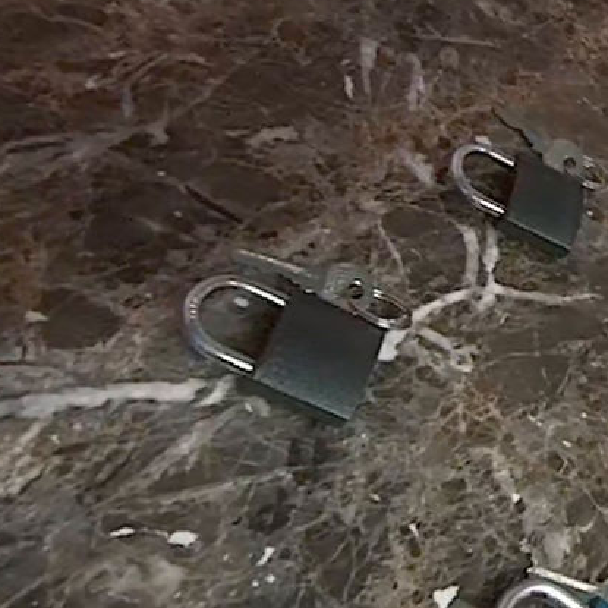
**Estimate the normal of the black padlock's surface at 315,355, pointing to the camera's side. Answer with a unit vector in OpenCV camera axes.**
(0.32, -0.38, -0.87)

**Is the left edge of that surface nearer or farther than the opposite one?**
nearer

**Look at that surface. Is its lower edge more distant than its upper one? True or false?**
false

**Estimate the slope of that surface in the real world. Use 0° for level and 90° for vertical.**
3 degrees

